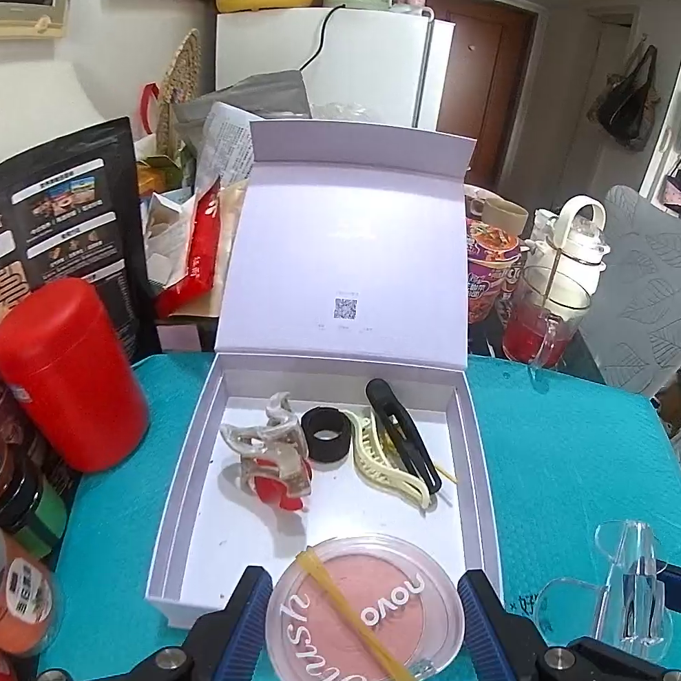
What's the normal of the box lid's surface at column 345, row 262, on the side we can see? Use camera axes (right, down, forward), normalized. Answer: x=0.02, y=-0.31, z=-0.95
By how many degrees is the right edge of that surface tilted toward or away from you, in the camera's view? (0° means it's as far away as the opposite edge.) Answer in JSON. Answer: {"direction": "away", "degrees": 2}
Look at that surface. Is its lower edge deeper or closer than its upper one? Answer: closer
